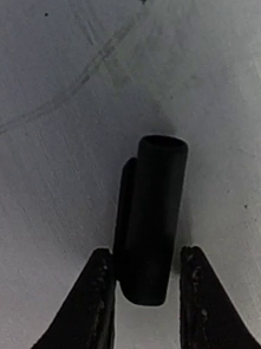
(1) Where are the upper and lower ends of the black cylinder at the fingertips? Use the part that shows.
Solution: (159,135) and (137,304)
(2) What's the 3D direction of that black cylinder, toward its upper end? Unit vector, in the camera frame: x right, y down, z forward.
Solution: (0.11, -0.95, -0.31)
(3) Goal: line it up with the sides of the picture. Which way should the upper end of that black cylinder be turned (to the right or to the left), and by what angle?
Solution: Turn it left by 7°
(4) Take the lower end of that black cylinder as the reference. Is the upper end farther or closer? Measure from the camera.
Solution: Closer
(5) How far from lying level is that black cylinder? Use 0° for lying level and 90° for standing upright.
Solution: 3°
